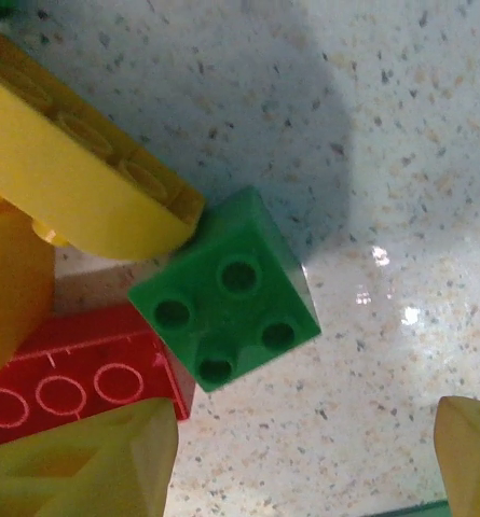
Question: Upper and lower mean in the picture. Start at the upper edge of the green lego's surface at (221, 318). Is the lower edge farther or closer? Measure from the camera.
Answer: Farther.

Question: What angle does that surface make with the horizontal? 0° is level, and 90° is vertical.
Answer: 2 degrees.

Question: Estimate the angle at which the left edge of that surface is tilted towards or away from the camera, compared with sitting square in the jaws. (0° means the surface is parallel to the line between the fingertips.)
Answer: Towards by 8 degrees.

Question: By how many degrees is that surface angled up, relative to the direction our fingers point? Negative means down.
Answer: 7

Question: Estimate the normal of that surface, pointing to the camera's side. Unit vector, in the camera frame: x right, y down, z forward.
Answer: (-0.01, 0.32, -0.95)

